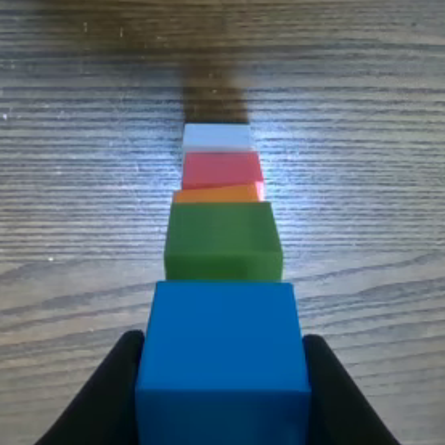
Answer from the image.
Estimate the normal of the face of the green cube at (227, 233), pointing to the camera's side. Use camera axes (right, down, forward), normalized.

x=0.00, y=-0.86, z=-0.51

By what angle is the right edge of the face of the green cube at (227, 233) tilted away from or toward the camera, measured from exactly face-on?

0°

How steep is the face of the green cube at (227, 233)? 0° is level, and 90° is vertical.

86°

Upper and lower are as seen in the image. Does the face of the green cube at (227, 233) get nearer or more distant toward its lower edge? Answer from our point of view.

nearer

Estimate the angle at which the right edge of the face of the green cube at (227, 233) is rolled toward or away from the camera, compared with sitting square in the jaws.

1° toward

